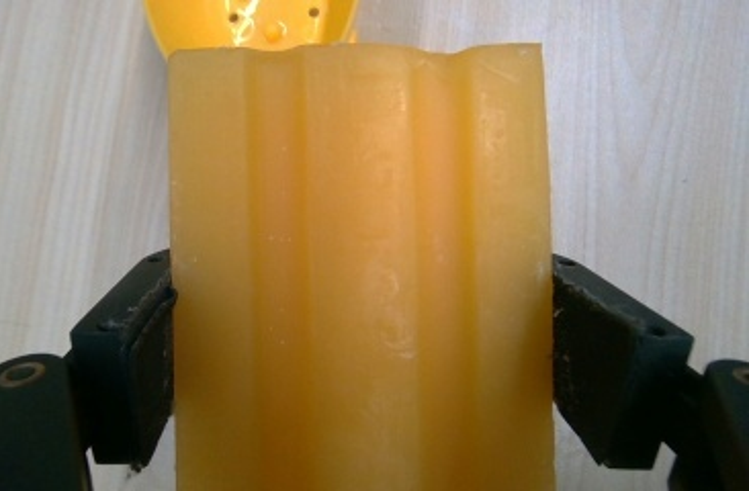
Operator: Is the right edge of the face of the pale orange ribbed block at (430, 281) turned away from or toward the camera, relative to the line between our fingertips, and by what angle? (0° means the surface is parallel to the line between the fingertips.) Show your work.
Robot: Normal (right, down, forward): x=0.24, y=0.01, z=-0.97
Line between the fingertips: x=0.99, y=0.00, z=0.13
Result: Away by 6°.
